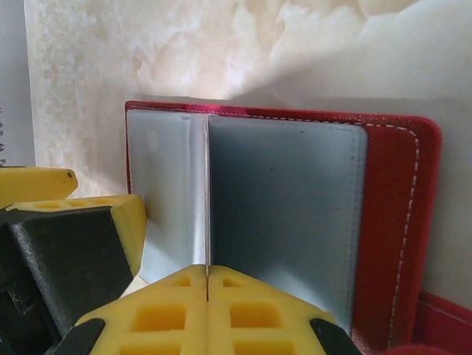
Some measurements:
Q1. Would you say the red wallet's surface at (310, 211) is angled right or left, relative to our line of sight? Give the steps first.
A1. Normal (right, down, forward): [-0.69, 0.17, -0.71]
Result: Left

